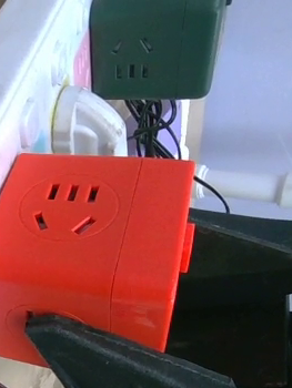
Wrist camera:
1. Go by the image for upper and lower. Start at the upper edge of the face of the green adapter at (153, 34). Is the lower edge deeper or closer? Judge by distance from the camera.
Deeper
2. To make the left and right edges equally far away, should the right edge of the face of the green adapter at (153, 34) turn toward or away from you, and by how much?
Turn it 5 degrees away from me
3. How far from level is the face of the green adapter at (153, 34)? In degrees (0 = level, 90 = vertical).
80 degrees
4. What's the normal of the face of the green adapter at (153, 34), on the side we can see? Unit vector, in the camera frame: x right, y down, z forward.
[-0.11, 0.66, -0.75]
